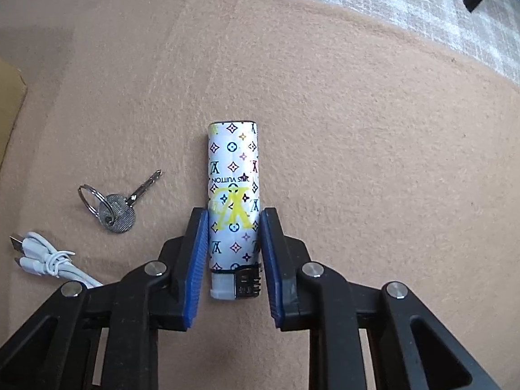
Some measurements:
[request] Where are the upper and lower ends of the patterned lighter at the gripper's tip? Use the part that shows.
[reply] (230, 121) and (236, 299)
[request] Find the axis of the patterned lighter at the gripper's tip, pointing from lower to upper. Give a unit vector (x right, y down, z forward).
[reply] (-0.05, -1.00, 0.07)
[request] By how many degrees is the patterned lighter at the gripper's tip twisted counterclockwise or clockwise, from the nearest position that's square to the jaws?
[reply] counterclockwise by 3°
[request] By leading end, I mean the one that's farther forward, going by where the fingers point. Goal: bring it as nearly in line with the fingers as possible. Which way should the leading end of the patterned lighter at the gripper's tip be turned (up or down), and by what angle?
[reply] turn it down by 61°
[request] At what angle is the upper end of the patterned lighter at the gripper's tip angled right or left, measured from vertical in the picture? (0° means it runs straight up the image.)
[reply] left by 2°
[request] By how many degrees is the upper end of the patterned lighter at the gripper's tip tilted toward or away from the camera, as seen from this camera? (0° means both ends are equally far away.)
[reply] away by 1°
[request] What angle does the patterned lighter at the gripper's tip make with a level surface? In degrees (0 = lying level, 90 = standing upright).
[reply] 0°
